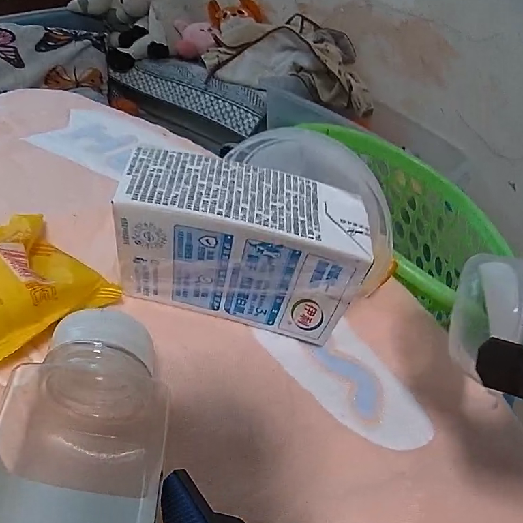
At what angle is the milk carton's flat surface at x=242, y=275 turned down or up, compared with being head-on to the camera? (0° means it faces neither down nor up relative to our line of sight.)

47 degrees down

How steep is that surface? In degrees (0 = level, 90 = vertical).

80 degrees

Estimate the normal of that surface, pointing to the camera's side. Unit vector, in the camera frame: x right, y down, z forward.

[-0.08, 0.71, -0.70]

